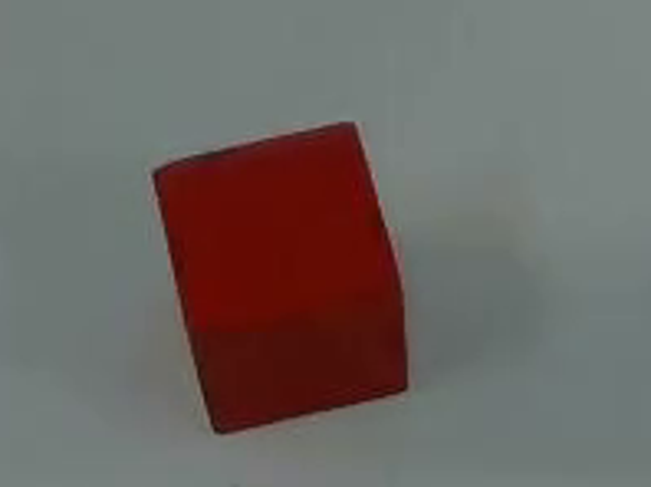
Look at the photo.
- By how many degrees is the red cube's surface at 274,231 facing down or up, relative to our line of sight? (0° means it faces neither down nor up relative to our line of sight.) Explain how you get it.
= Normal (right, down, forward): x=-0.07, y=-0.56, z=-0.83
Result: 34° up.
